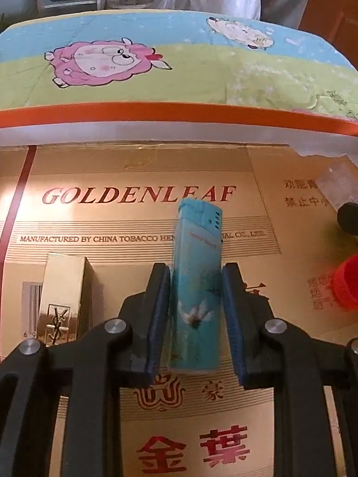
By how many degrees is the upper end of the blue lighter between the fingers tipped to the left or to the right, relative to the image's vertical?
3° right

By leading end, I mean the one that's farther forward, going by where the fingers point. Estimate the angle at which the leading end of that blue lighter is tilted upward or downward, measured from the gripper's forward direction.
40° up

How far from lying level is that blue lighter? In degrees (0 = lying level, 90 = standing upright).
3°

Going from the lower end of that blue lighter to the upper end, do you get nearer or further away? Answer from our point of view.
further away

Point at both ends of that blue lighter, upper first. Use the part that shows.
[200, 198] and [192, 373]

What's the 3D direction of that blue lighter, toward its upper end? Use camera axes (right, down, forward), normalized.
[0.08, -0.90, 0.44]

